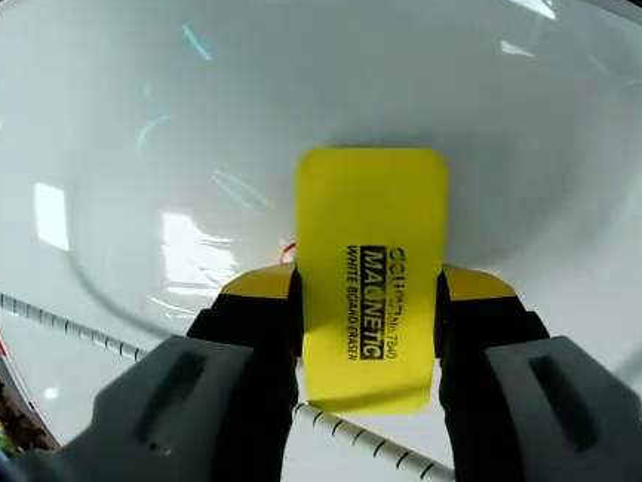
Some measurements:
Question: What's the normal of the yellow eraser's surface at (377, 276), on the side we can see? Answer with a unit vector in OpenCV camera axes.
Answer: x=-0.14, y=0.14, z=-0.98

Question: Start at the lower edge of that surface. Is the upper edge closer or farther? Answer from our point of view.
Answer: Closer.

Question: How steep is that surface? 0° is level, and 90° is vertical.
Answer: 8 deg.

